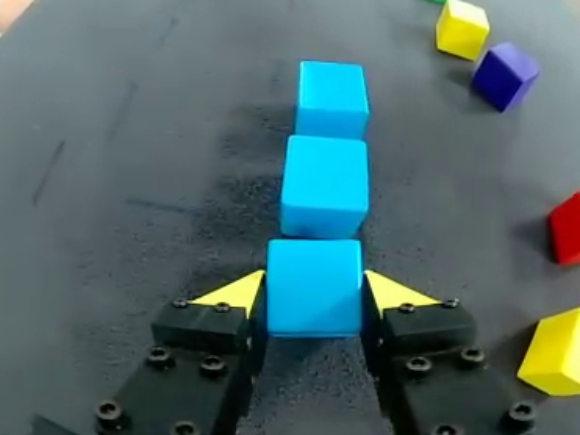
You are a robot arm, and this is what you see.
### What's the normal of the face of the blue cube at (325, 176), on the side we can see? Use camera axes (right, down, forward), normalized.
x=0.03, y=-0.37, z=-0.93

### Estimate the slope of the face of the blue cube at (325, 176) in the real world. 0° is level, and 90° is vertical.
1°

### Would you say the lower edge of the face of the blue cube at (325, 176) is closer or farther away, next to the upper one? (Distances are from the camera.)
closer

